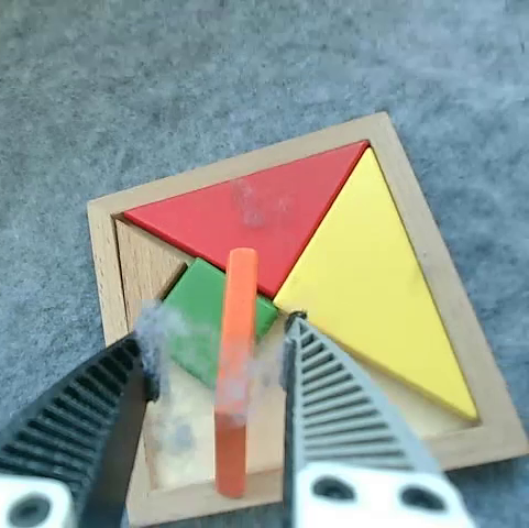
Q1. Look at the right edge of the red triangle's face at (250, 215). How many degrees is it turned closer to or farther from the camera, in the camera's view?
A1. 6° closer

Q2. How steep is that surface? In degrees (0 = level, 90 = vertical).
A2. 0°

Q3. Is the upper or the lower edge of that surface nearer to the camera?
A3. lower

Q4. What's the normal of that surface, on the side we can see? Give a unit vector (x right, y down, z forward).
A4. x=-0.06, y=-0.35, z=-0.93

